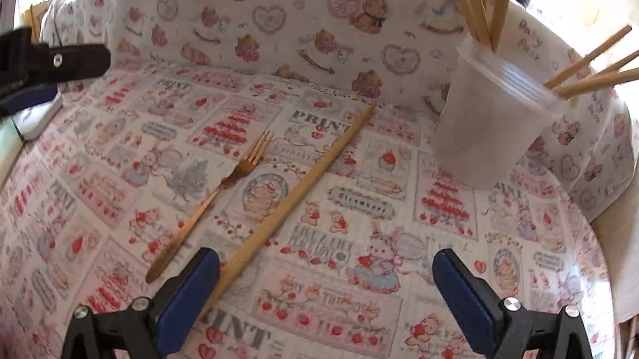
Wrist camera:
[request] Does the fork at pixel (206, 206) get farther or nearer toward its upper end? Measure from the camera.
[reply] farther
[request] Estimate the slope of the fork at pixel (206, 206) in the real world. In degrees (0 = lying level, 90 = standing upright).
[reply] 0°
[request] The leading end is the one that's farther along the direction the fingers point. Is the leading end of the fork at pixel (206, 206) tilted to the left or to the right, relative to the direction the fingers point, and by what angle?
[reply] 29° to the right
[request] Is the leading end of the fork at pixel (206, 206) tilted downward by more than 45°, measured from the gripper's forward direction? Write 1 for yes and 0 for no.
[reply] 0
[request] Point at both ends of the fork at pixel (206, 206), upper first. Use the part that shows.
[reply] (273, 135) and (145, 281)
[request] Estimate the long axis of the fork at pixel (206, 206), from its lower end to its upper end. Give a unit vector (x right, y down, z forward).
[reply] (0.45, -0.65, 0.61)
